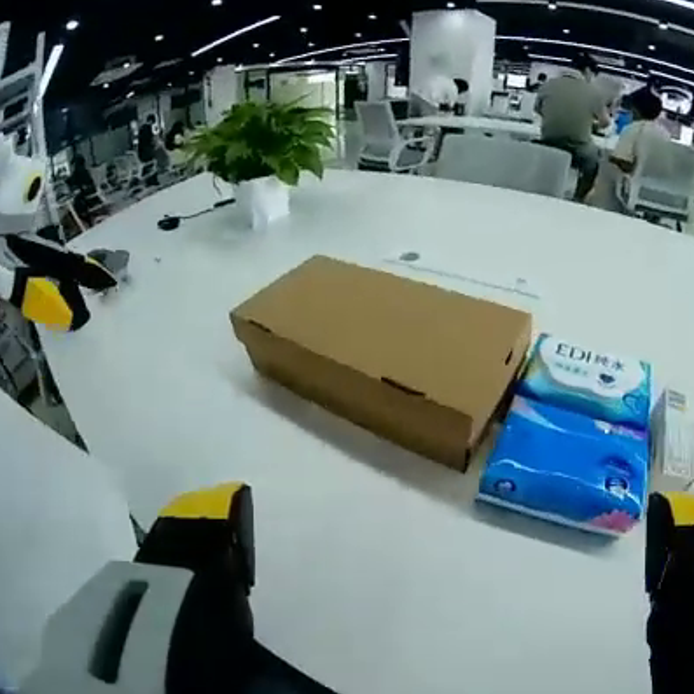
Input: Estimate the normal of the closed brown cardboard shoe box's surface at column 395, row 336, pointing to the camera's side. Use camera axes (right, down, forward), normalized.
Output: x=-0.16, y=-0.75, z=-0.64
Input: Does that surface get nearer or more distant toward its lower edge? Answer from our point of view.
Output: Nearer.
